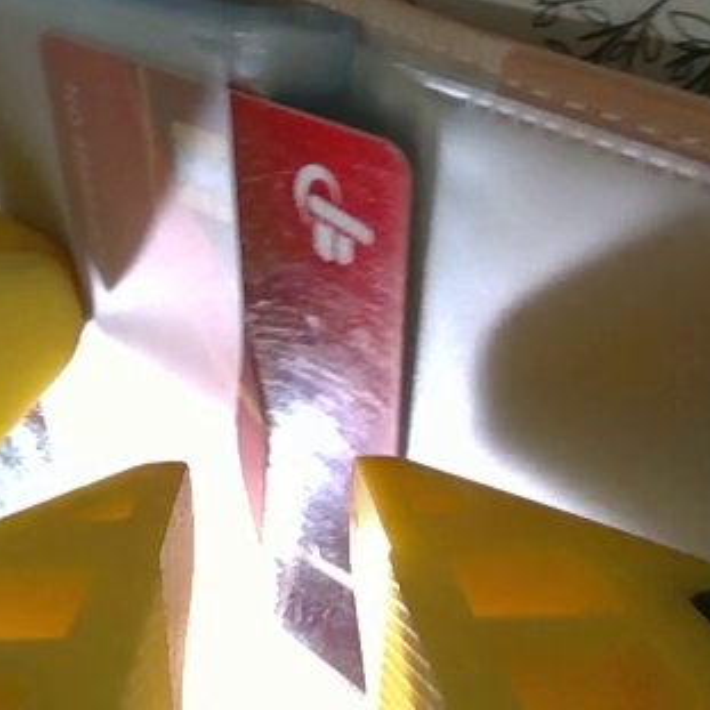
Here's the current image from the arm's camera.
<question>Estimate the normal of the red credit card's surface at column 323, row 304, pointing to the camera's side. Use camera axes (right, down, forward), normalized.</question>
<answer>[-0.53, 0.56, -0.63]</answer>
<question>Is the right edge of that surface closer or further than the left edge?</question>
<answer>closer</answer>
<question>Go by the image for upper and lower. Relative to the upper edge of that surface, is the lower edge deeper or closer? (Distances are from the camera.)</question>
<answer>deeper</answer>
